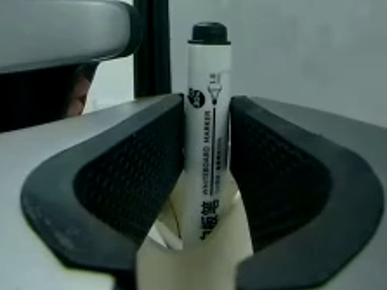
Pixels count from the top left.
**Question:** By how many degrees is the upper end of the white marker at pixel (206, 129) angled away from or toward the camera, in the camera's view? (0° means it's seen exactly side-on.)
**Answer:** Toward by 31°.

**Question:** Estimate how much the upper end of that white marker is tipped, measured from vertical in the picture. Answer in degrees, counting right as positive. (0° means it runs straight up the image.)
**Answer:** 3

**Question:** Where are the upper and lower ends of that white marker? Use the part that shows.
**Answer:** (212, 23) and (199, 246)

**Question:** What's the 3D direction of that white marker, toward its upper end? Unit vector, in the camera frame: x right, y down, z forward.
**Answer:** (0.04, -0.87, -0.50)

